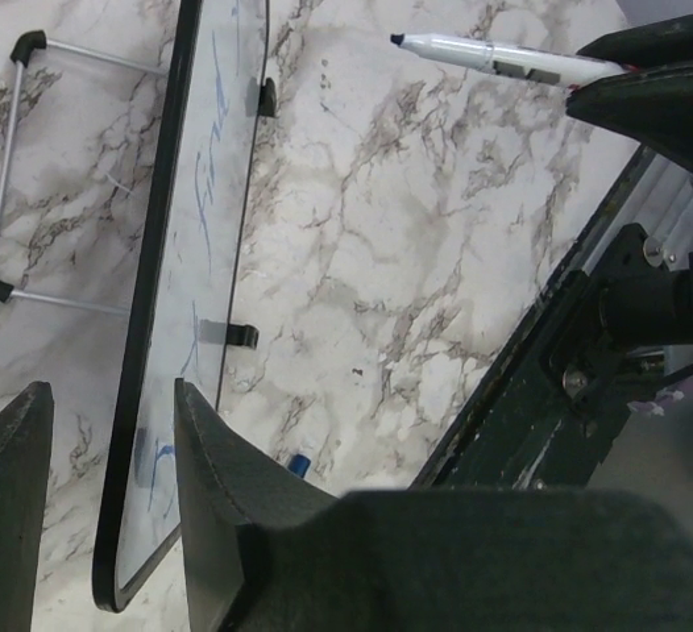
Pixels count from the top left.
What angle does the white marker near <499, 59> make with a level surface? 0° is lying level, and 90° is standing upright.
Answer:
21°
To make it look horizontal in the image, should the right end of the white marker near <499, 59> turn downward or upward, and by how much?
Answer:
turn it 10° up
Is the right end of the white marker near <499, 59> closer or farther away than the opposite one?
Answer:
farther away
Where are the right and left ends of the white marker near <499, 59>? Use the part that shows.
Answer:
<626, 81> and <390, 38>
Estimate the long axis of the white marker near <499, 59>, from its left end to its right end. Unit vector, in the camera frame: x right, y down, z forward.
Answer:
[0.93, 0.19, 0.32]
